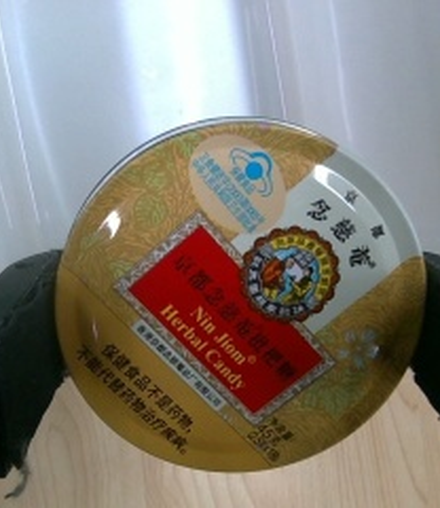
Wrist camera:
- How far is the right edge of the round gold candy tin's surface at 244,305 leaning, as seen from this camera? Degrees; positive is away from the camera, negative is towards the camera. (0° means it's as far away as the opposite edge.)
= 8
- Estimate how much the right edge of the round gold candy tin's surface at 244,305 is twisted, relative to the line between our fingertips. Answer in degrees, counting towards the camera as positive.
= -1
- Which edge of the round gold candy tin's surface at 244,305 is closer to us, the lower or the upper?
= the upper edge
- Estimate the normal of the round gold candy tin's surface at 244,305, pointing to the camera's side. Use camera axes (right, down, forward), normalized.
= x=0.08, y=0.22, z=-0.97
